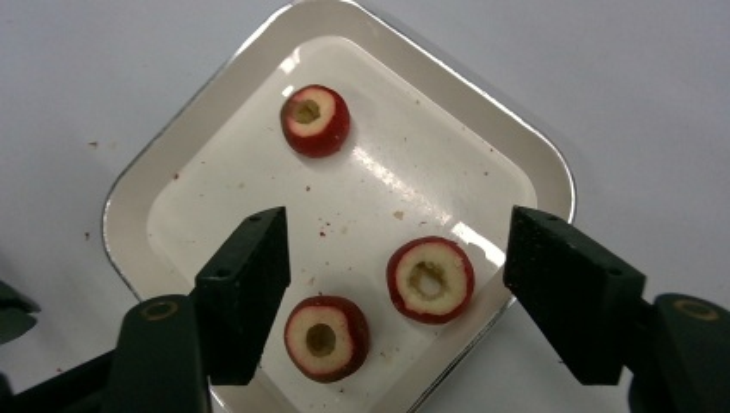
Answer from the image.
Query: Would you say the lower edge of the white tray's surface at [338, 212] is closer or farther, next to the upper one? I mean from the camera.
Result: closer
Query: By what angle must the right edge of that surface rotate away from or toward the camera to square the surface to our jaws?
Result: turn it 11 degrees away from the camera
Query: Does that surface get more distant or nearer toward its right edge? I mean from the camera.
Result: nearer
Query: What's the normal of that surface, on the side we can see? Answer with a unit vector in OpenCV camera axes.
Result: (-0.17, -0.20, -0.96)
